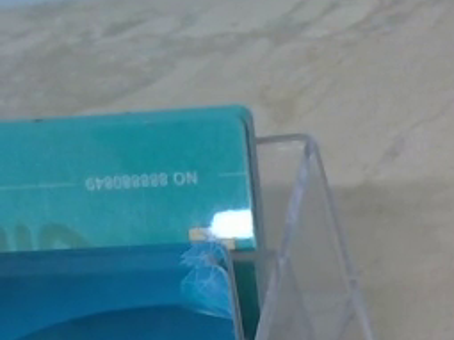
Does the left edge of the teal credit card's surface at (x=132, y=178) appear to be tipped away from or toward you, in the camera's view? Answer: away from me
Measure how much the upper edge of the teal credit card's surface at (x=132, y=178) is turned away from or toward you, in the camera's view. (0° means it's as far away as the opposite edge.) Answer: away from me by 13 degrees
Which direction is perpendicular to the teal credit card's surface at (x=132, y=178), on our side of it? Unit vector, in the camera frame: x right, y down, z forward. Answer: x=-0.51, y=-0.21, z=-0.84
